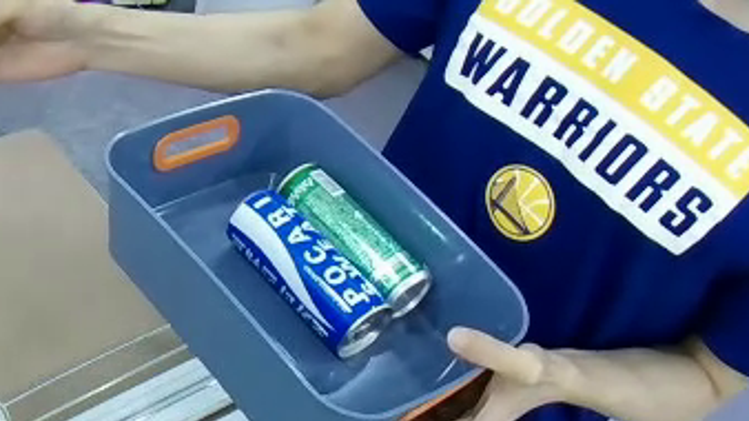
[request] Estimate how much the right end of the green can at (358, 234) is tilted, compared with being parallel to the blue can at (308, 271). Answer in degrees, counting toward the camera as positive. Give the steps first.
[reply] Ends: right (423, 299); left (291, 171)
Axis, left to right (right, down, forward): [0.67, 0.65, -0.35]
Other ends: right (377, 337); left (238, 207)
Other axis, left to right: [0.70, 0.61, -0.37]
Result: -1
